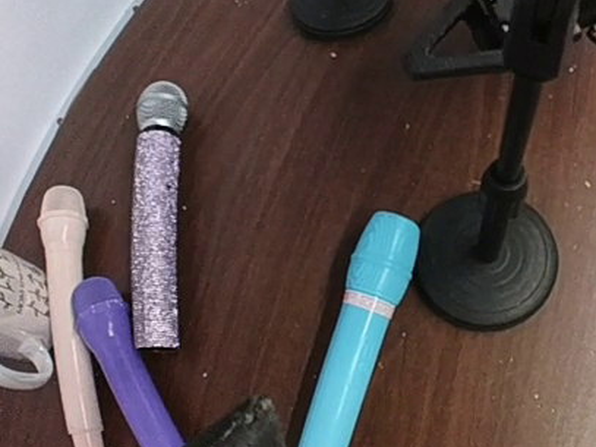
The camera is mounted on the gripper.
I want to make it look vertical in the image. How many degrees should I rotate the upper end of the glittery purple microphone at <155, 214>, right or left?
Turn it 2° left.
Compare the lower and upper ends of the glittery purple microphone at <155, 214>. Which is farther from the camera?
The upper end.
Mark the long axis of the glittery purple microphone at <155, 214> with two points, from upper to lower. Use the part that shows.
<167, 81> and <157, 348>
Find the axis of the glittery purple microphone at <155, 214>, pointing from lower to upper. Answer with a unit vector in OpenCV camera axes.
[-0.06, -0.95, 0.30]
